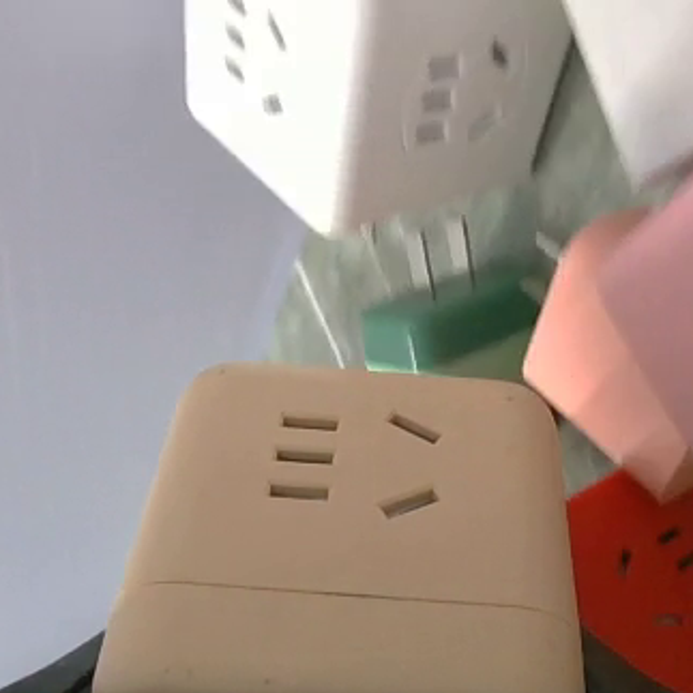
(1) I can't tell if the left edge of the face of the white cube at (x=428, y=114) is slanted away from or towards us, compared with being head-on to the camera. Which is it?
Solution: Towards us.
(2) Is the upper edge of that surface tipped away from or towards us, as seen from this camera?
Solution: Towards us.
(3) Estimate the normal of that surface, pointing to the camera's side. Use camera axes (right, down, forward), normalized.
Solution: (0.55, 0.59, -0.59)
